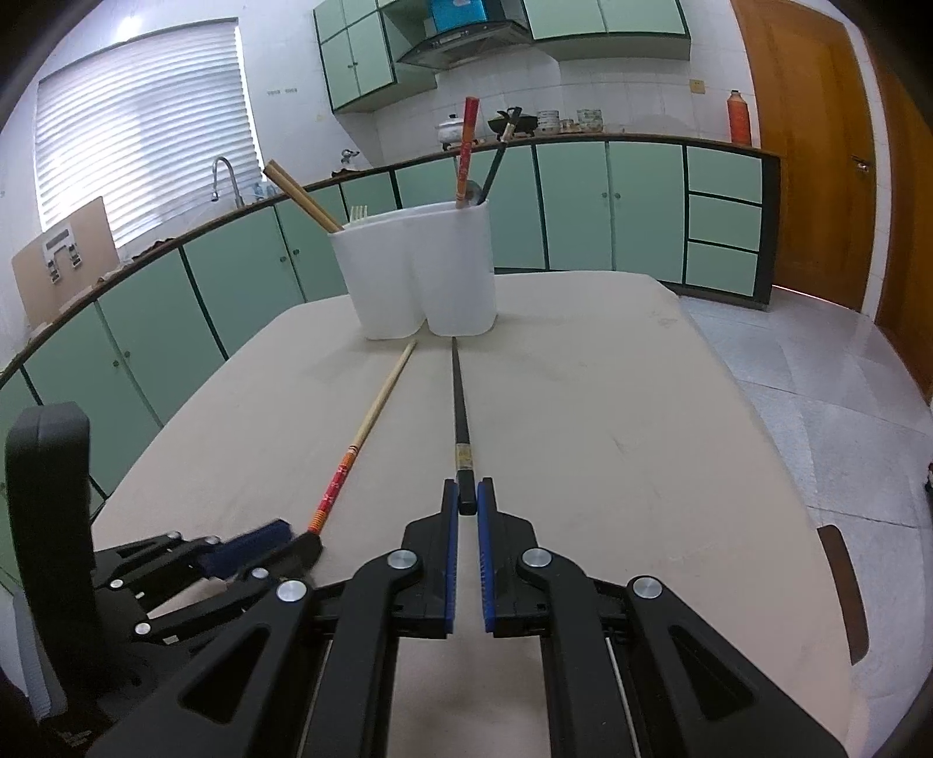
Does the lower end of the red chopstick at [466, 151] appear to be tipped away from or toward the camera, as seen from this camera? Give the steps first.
Ends: lower [459, 207]; upper [473, 96]
Axis, upper to lower (right, down, forward): (-0.11, 0.51, 0.85)
Result: Away
